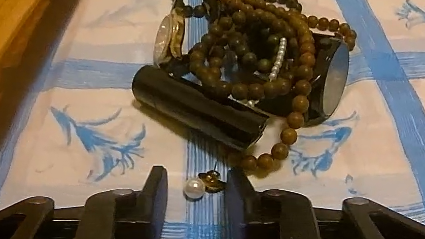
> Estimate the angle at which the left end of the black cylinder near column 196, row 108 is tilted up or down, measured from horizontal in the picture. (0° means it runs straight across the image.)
Up by 25 deg.
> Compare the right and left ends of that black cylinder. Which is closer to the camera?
Right.
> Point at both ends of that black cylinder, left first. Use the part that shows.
column 133, row 78 and column 260, row 138
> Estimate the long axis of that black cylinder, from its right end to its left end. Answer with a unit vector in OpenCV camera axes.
x=-0.82, y=-0.38, z=0.42
